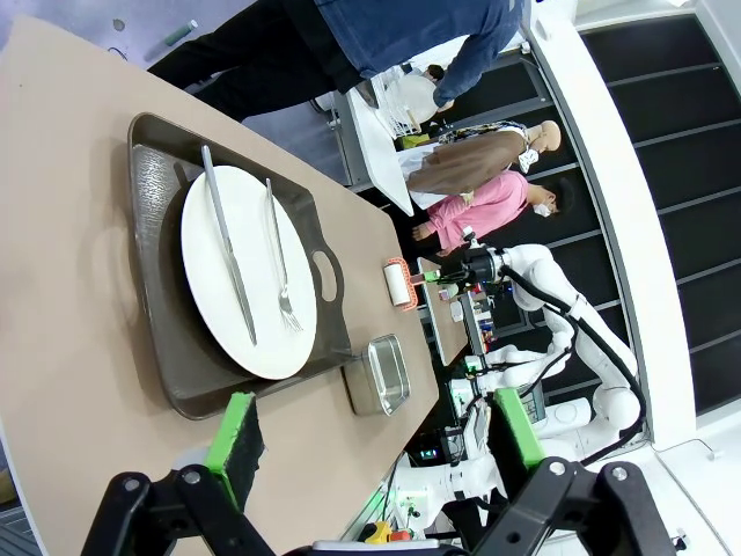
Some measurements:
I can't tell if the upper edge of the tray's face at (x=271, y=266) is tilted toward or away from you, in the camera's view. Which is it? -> Away from me.
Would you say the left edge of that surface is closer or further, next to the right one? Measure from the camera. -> Closer.
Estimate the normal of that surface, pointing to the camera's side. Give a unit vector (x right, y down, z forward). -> (0.88, -0.28, -0.39)
